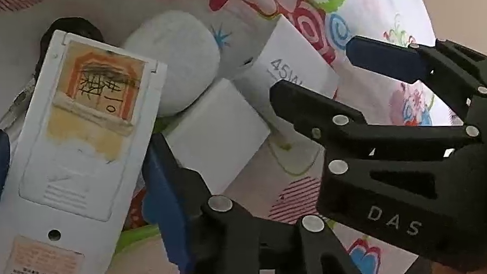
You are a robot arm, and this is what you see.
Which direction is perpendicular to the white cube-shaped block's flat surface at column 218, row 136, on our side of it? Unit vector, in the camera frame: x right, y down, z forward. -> x=0.53, y=-0.04, z=-0.85
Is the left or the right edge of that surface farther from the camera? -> the right edge
